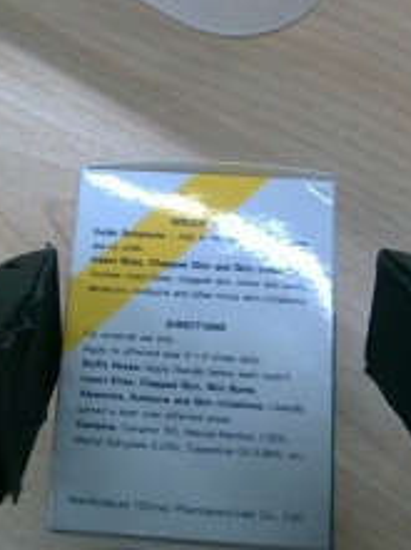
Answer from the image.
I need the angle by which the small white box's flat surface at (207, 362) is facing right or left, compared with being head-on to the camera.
0°
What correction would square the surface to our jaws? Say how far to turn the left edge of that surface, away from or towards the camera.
Turn it towards the camera by 4°
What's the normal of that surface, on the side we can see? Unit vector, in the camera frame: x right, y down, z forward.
[0.00, -0.19, -0.98]
